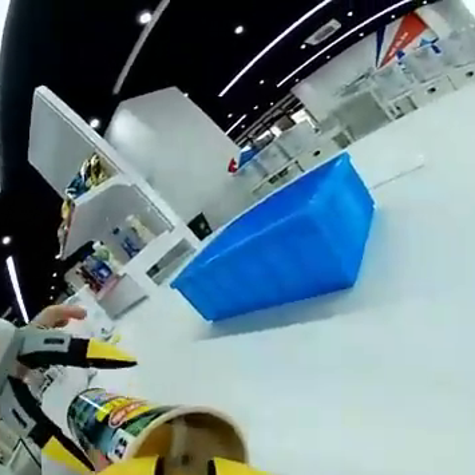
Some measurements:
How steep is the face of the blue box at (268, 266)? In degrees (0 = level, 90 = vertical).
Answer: 85°.
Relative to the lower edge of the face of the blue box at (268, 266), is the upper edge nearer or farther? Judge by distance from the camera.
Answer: Nearer.
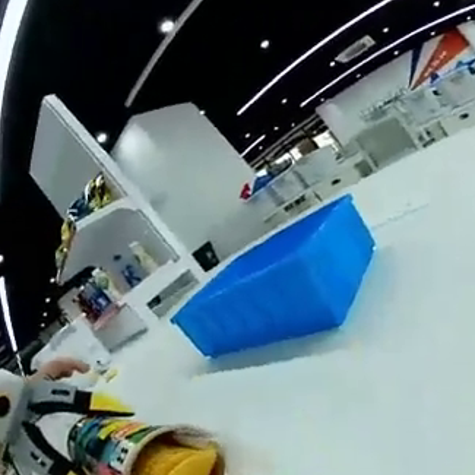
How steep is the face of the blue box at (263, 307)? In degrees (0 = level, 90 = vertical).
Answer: 85°.
